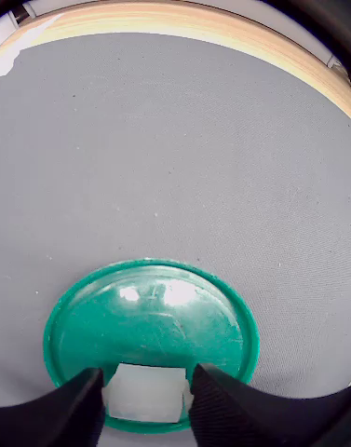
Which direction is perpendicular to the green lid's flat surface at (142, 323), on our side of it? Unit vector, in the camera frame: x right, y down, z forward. x=0.05, y=-0.10, z=-0.99
